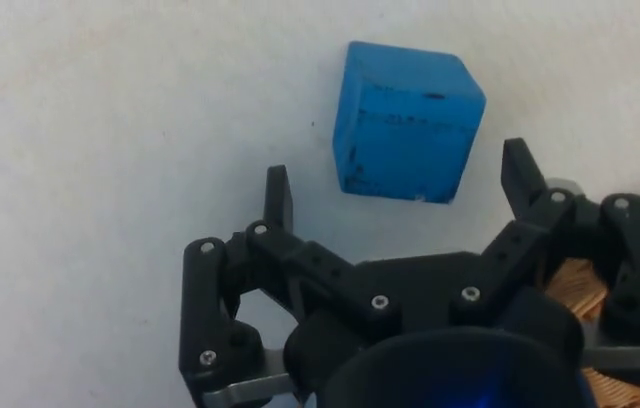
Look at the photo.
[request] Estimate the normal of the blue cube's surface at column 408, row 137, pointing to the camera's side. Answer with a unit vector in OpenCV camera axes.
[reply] (0.03, 0.53, -0.85)
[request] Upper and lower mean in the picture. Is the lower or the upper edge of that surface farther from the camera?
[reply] Lower
